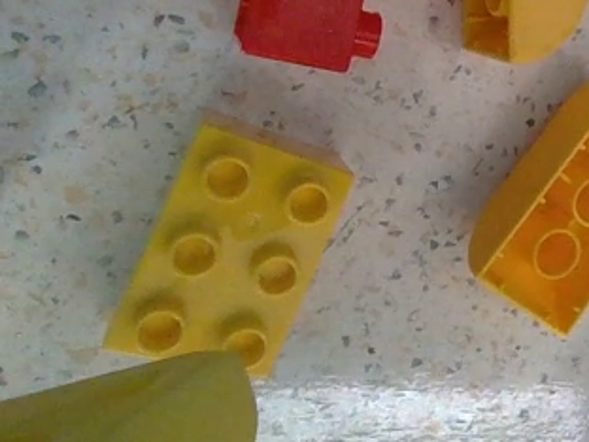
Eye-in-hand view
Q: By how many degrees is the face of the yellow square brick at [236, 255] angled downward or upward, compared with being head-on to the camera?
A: 18 degrees downward.
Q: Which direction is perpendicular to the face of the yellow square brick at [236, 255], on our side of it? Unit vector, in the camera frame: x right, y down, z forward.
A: [0.13, 0.27, -0.95]
